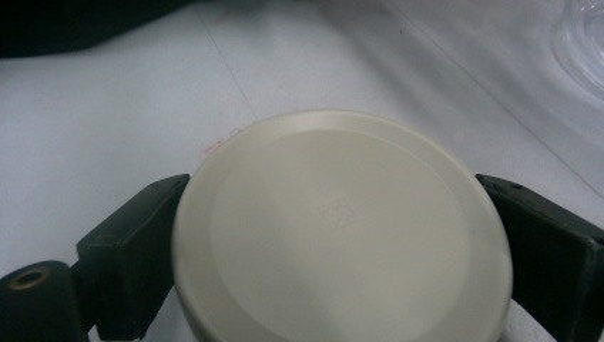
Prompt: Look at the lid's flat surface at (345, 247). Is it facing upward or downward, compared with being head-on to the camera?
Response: Upward.

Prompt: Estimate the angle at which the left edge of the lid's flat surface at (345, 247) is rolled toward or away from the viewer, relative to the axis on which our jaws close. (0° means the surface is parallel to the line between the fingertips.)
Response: 0 deg.

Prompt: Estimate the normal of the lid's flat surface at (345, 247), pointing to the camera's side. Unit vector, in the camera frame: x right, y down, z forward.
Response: (0.01, -0.55, -0.84)

